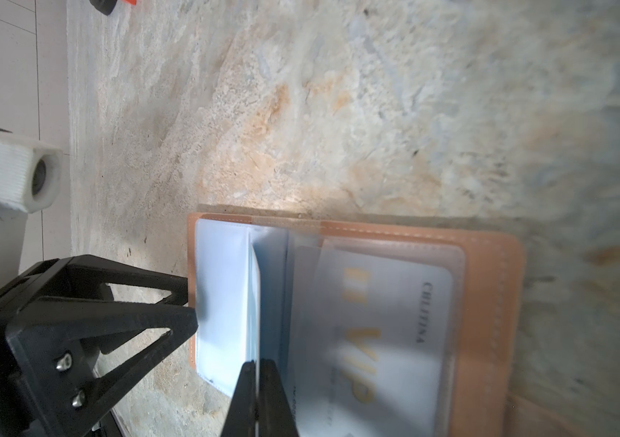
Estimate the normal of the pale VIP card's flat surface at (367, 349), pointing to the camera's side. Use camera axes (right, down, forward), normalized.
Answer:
x=-0.52, y=-0.04, z=-0.85
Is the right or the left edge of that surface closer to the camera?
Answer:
The right edge
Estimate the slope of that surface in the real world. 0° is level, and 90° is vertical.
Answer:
3°
